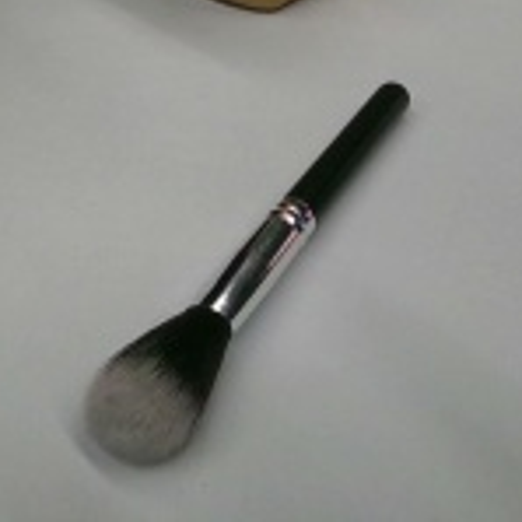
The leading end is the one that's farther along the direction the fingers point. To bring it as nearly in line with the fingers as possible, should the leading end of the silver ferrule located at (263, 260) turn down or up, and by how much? turn it down by 17°
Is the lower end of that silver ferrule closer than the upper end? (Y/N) Y
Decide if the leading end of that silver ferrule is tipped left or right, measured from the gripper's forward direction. right
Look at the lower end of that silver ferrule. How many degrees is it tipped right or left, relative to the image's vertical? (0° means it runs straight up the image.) left by 37°
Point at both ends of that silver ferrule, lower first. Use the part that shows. (220, 317) and (306, 204)
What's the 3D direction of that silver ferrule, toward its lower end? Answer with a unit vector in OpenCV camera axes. [-0.48, 0.61, -0.63]
